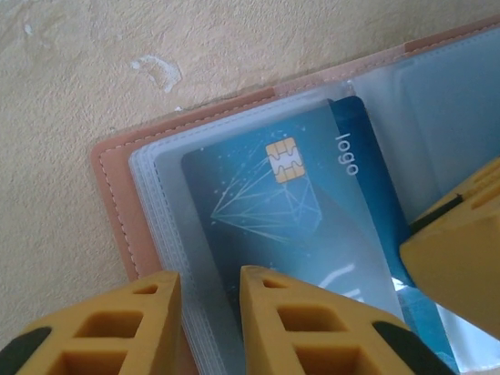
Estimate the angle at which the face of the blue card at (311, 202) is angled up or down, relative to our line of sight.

7 degrees down

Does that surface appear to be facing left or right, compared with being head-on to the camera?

Right

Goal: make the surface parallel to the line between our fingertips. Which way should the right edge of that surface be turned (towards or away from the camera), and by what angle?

Turn it 5 degrees towards the camera

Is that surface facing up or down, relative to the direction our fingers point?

Up

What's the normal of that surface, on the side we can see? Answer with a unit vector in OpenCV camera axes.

x=0.21, y=0.08, z=-0.97

